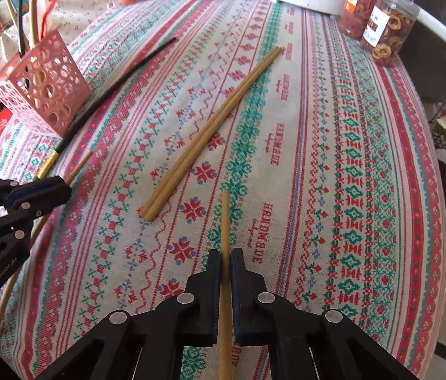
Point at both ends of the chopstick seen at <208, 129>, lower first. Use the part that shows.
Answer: <145, 219> and <279, 47>
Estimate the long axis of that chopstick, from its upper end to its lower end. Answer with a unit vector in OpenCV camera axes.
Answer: (-0.51, 0.81, -0.28)
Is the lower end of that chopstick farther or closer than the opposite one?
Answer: Closer.
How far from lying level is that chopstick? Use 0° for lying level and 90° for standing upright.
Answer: 0 degrees.
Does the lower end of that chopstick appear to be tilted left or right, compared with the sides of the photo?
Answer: Left.
